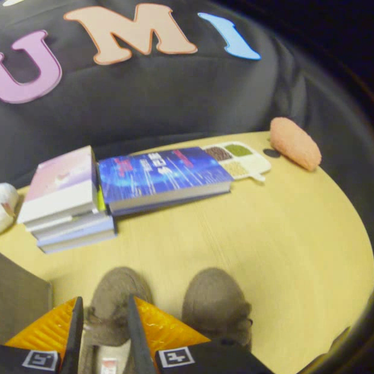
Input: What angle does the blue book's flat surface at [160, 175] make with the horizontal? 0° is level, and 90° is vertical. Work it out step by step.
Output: Normal (right, down, forward): x=0.08, y=-0.79, z=-0.60
Up: x=-0.04, y=-0.75, z=-0.66
Result: 8 degrees
